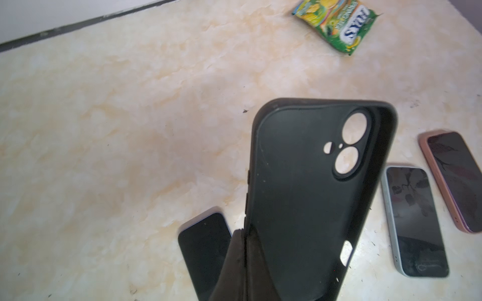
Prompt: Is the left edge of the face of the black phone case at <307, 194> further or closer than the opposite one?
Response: closer

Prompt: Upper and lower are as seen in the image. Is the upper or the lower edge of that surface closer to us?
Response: upper

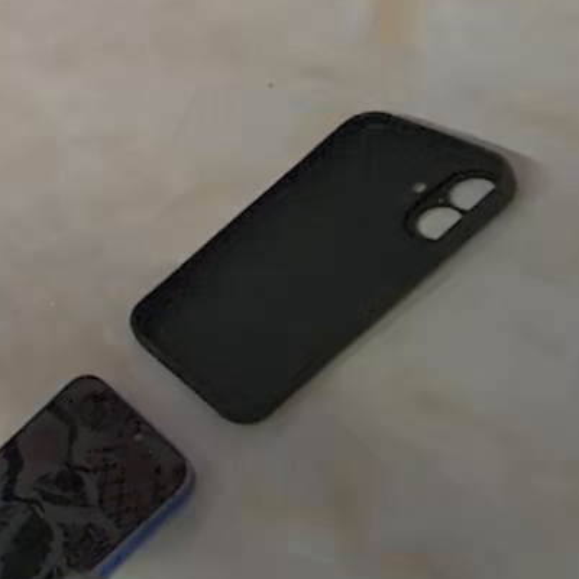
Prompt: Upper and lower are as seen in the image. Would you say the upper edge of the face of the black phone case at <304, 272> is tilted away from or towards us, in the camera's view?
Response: away

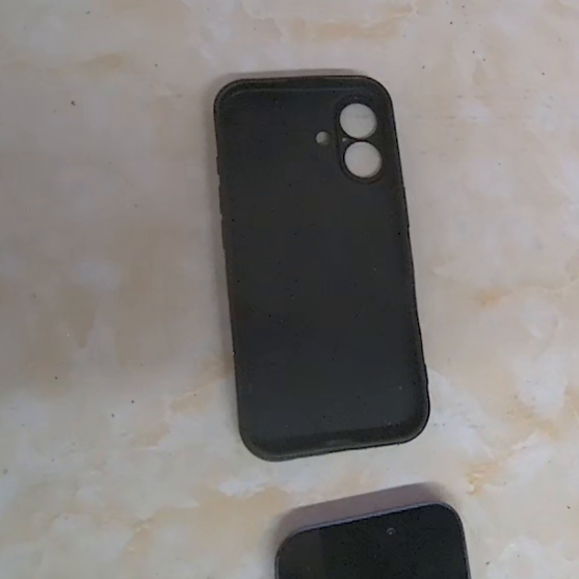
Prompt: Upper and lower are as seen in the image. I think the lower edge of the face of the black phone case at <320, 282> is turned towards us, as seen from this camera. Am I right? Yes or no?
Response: yes

